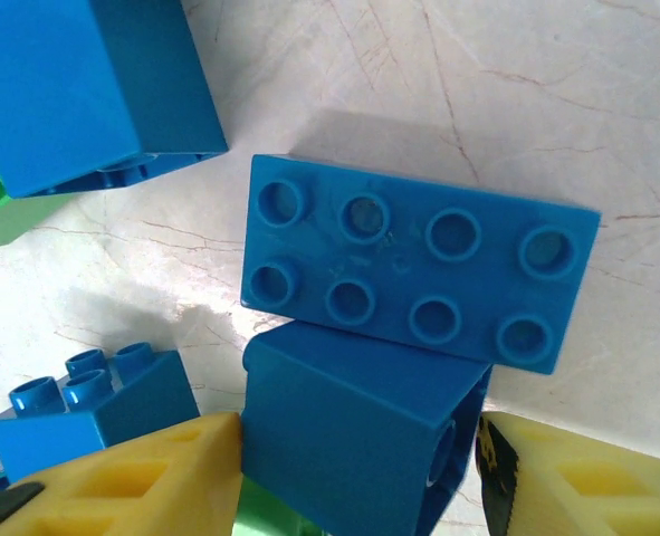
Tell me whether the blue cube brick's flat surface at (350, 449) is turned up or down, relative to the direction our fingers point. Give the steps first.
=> Normal (right, down, forward): (-0.52, 0.17, -0.84)
Fingers: (0.05, -0.44, 0.90)
Result: up
